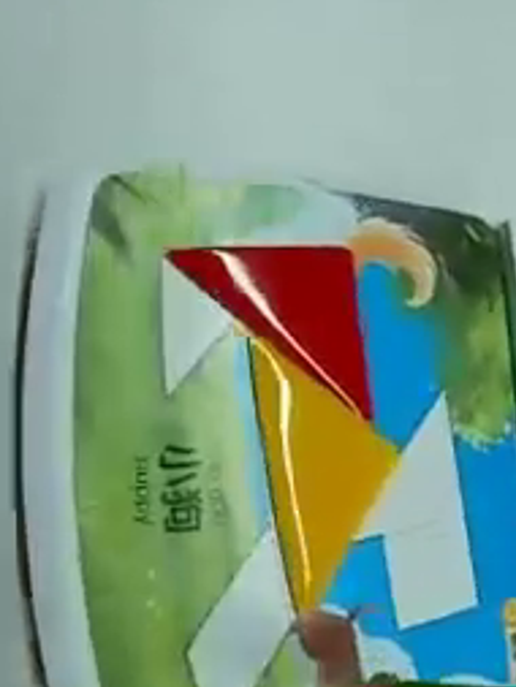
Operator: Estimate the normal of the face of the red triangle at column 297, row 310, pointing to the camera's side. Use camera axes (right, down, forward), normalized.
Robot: [0.24, -0.29, -0.93]
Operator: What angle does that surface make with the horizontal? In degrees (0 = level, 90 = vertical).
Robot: 2°
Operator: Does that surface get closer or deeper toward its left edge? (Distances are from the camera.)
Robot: closer
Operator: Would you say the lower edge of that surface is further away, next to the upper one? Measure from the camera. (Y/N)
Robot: N
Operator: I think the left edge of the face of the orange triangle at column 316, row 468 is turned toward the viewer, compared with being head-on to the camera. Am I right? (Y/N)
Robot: Y
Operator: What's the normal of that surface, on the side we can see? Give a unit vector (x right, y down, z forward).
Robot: [0.24, -0.27, -0.93]
